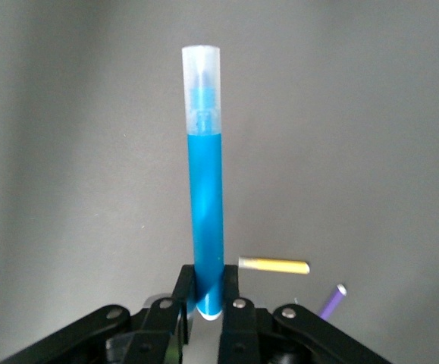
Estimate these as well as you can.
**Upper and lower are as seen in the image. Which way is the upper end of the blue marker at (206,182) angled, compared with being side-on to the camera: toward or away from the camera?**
toward

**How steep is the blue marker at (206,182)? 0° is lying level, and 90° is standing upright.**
9°

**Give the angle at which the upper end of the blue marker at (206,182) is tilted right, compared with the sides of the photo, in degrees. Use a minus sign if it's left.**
-3

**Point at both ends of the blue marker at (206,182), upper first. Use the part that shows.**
(200,45) and (212,319)

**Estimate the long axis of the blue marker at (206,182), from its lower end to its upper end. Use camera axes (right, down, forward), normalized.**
(-0.03, -0.96, -0.29)

